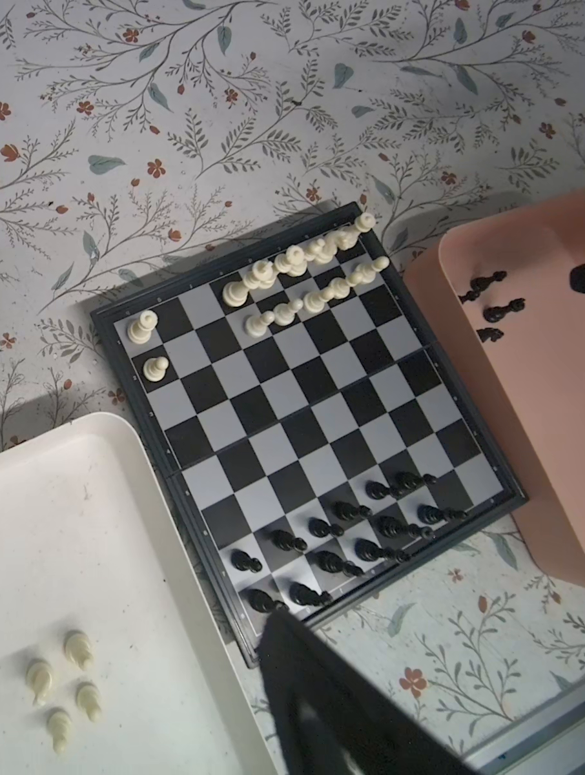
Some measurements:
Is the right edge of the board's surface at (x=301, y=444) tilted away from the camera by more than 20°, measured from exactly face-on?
yep
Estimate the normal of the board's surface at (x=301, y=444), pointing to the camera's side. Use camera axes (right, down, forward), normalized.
(0.55, -0.22, -0.81)
